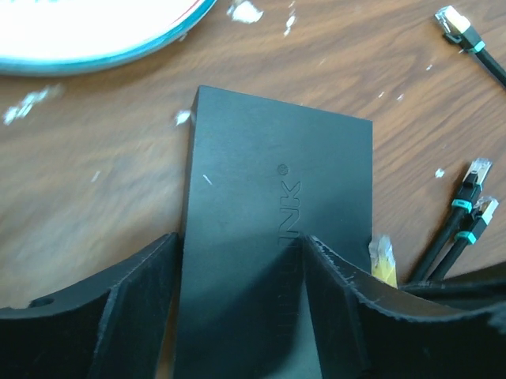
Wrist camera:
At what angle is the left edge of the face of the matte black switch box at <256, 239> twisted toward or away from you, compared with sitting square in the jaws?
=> toward me by 18°
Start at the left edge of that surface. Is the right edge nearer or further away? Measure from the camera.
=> further away
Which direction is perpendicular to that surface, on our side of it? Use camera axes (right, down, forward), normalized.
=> (0.31, -0.15, -0.94)
